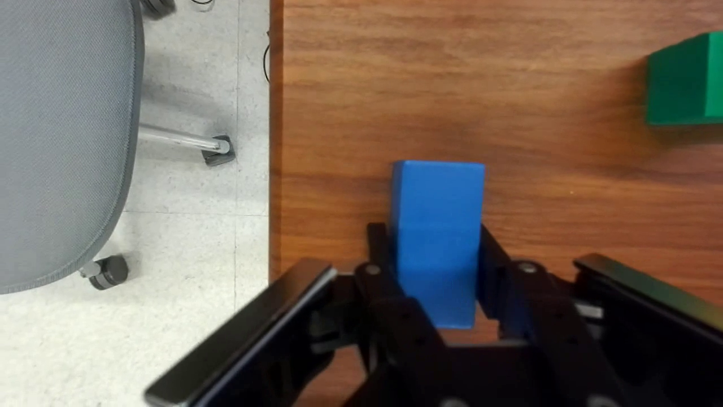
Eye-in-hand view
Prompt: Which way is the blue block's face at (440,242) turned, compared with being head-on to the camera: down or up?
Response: down

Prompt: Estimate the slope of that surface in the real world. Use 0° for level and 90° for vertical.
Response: 2°

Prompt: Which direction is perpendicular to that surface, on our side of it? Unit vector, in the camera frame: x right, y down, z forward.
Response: (0.01, 0.10, -0.99)

